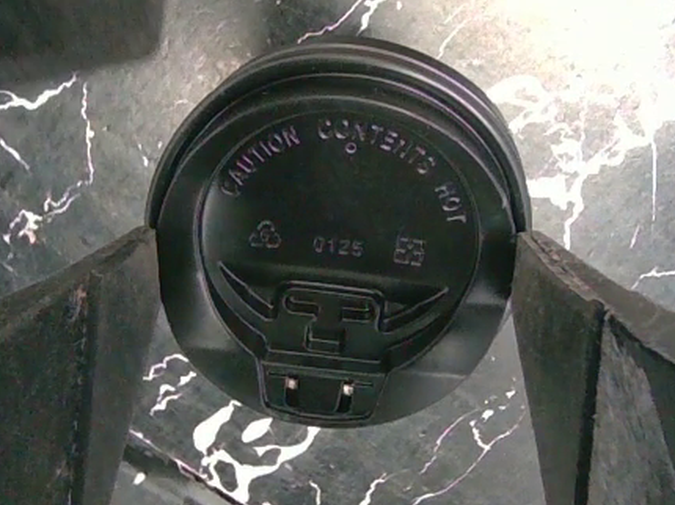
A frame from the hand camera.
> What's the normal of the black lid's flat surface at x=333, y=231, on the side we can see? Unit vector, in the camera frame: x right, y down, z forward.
[-0.08, 0.49, -0.87]
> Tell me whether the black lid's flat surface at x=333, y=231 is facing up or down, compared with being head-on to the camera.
Down.
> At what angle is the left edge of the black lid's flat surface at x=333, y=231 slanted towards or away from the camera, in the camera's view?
Away from the camera by 6 degrees.
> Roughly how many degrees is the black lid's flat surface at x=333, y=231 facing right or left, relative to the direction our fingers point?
Left by 3 degrees.
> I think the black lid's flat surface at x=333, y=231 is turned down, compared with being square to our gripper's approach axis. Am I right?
No.
